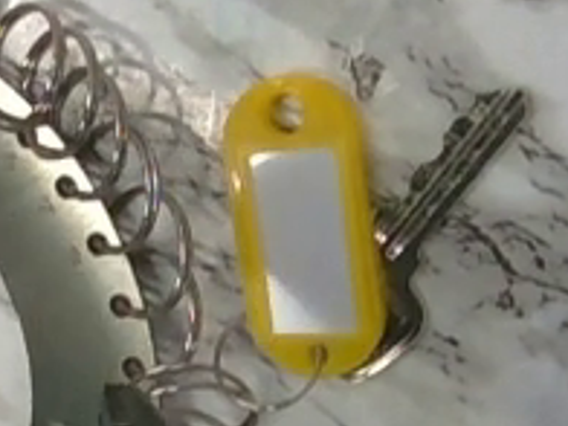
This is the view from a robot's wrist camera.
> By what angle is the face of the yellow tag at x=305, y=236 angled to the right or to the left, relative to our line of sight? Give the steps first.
Normal (right, down, forward): [-0.27, 0.20, -0.94]
Result: To the left by 15 deg
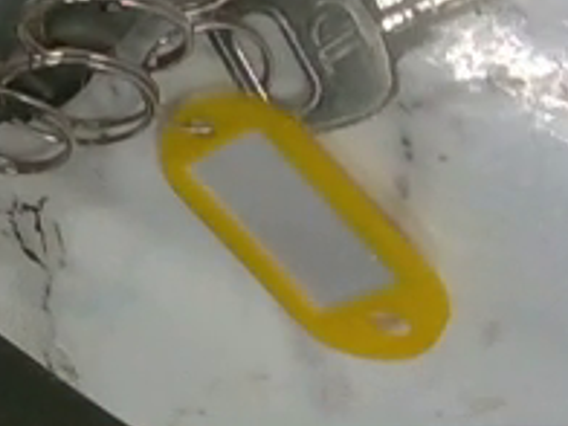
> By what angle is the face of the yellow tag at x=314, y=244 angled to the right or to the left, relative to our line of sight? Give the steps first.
Normal (right, down, forward): [-0.15, 0.55, -0.82]
Result: To the left by 9 deg
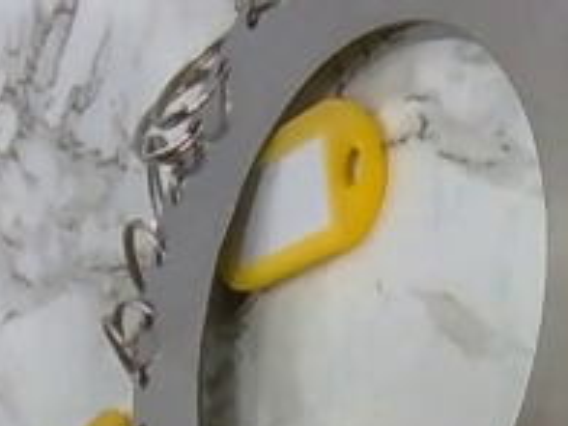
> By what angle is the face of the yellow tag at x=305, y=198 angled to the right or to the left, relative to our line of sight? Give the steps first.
Normal (right, down, forward): [-0.85, -0.19, -0.49]
Result: To the left by 59 deg
